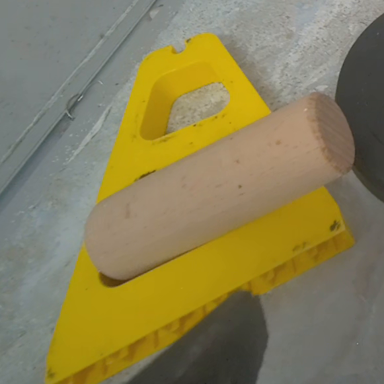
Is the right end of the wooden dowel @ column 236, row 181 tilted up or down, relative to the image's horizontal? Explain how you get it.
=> Ends: right column 348, row 122; left column 89, row 258
Result: Up.
